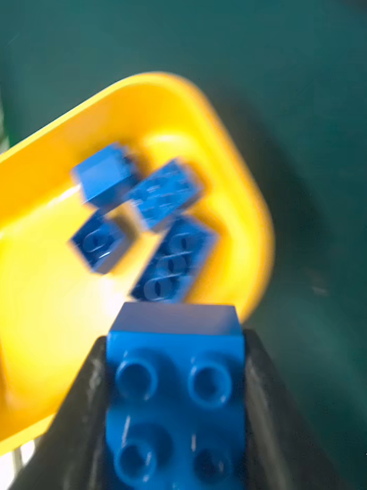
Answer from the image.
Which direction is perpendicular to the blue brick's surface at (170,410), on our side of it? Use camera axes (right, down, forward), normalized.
x=0.04, y=0.09, z=-0.99
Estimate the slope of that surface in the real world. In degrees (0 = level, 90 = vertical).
23°.
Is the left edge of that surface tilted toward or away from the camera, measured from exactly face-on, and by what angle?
0°.
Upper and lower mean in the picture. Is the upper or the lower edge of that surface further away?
The lower edge.
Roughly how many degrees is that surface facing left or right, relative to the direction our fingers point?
2° left.
